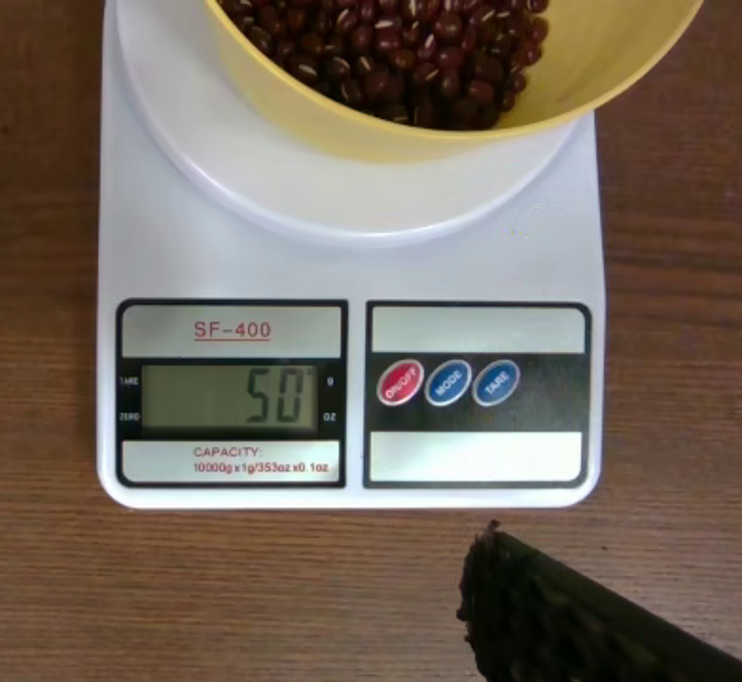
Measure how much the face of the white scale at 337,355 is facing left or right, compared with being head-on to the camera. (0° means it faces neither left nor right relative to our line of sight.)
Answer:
right by 14 degrees
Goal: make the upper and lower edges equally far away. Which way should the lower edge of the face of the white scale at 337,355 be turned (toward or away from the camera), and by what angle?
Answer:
turn it toward the camera by 1 degree
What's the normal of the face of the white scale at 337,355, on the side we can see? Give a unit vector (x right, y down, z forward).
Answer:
(0.30, 0.00, -0.95)
